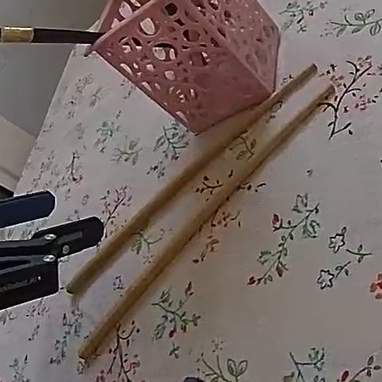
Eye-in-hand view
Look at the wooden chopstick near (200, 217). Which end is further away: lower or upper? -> the lower end
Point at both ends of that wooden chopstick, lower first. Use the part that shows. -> (80, 358) and (333, 86)
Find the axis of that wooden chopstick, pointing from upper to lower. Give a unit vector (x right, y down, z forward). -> x=-0.68, y=0.70, z=0.23
